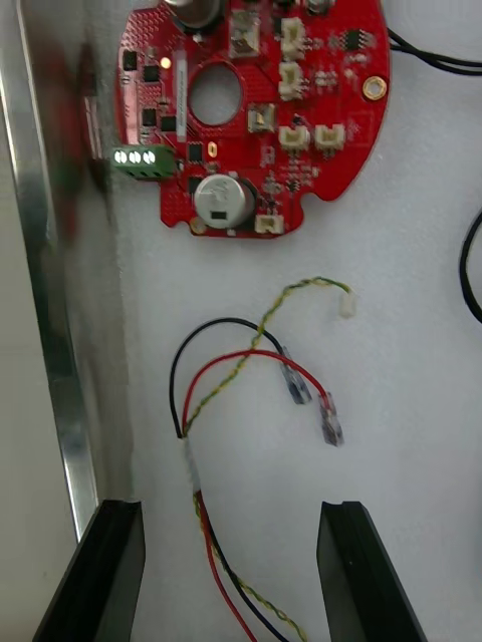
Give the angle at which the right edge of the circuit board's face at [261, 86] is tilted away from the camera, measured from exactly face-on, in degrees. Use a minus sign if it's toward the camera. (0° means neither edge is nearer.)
-12
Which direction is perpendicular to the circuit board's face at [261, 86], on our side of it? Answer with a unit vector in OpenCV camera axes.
x=-0.24, y=0.24, z=-0.94
